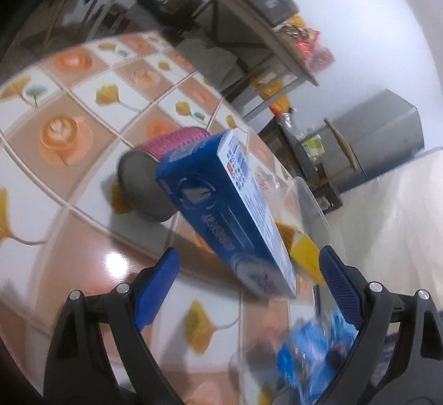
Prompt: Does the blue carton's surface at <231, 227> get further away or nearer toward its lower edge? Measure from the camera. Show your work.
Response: Normal (right, down, forward): (-0.20, 0.68, -0.71)
Result: further away

